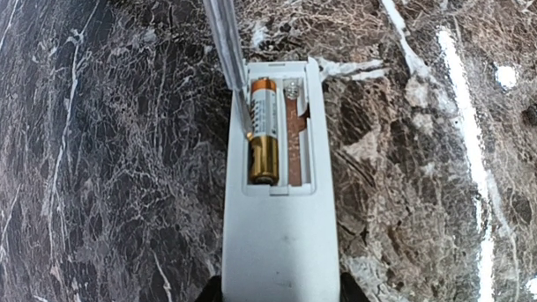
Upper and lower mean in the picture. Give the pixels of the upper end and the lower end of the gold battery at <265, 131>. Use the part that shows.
<263, 78> and <266, 184>

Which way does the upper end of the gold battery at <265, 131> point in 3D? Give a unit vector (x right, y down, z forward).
(-0.03, -0.87, 0.49)

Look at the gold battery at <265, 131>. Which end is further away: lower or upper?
The upper end

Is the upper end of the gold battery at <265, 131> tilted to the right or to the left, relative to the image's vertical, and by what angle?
1 degree to the left

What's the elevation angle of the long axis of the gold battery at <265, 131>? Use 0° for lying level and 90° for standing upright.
20 degrees

